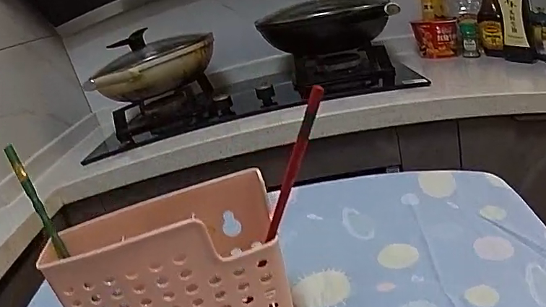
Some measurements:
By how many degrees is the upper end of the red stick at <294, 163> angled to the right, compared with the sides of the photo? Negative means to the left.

18

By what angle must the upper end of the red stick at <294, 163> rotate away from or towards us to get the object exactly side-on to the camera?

Turn it away from us by 6 degrees

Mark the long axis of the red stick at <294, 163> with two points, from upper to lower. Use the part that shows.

<319, 85> and <268, 242>

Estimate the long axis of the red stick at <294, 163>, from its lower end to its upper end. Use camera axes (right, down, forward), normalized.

x=0.30, y=-0.95, z=-0.09

